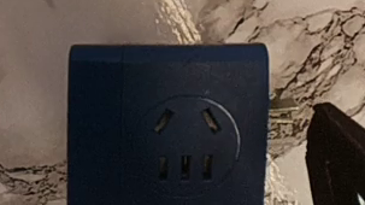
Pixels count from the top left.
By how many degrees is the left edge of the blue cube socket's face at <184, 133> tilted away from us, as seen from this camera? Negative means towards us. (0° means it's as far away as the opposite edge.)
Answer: -5
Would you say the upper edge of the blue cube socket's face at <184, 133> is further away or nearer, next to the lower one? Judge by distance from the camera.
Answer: nearer
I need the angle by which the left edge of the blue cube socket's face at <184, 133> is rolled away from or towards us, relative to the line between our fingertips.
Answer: 1 degree away from us
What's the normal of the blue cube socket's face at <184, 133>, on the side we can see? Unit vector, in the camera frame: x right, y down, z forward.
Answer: x=0.09, y=0.15, z=-0.98
